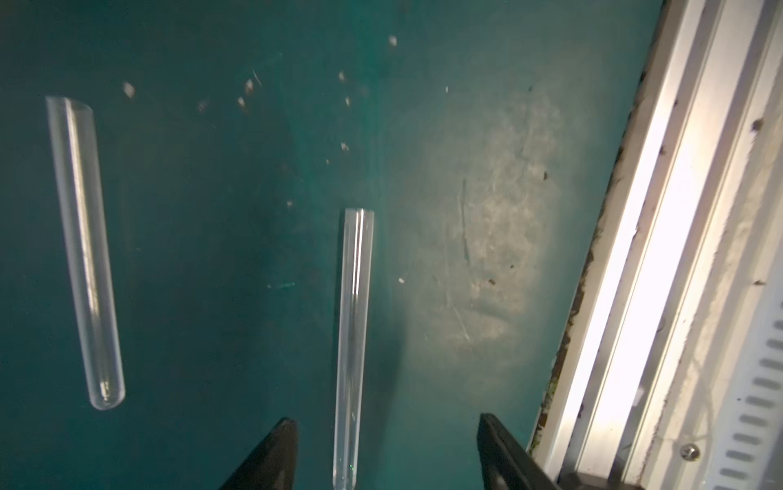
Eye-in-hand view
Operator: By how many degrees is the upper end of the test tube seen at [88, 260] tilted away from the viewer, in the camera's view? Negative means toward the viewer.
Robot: -2
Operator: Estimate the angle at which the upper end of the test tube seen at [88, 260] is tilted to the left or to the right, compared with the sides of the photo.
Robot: To the left by 7 degrees.
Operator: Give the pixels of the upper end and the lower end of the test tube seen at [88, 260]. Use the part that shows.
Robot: [66, 98] and [107, 409]
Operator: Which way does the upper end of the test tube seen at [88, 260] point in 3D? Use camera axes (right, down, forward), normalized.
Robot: [-0.02, -1.00, -0.04]
